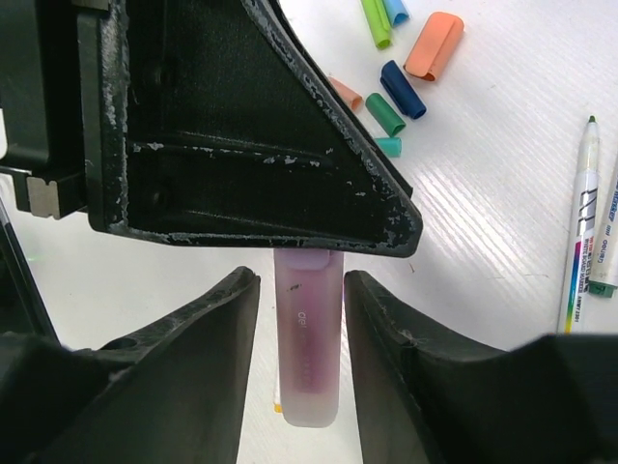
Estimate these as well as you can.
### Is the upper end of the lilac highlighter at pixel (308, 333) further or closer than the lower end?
Closer.

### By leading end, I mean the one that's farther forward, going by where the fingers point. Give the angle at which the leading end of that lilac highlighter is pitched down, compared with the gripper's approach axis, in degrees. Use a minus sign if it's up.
-54

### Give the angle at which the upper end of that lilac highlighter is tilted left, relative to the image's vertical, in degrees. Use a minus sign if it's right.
1

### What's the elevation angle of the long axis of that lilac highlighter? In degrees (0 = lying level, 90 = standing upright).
19°.

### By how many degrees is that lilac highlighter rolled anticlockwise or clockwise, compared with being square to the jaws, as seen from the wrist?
Anticlockwise by 2°.

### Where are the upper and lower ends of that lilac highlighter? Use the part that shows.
(307, 249) and (310, 426)

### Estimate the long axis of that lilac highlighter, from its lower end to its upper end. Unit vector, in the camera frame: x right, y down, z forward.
[-0.02, -0.97, -0.24]

